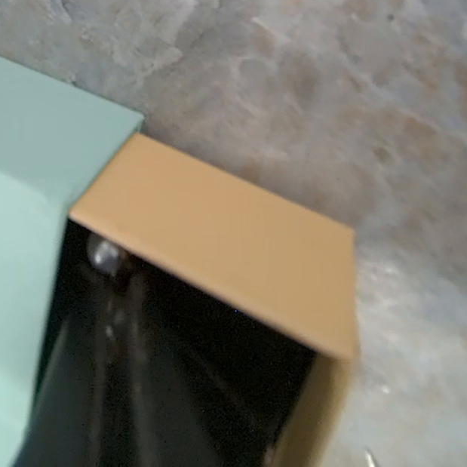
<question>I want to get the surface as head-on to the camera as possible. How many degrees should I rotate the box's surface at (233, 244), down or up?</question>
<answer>Turn it down by 54°</answer>
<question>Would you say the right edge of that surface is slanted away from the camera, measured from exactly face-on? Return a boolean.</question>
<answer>True</answer>
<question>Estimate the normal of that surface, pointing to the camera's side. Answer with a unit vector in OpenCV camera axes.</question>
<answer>(0.31, -0.78, -0.55)</answer>
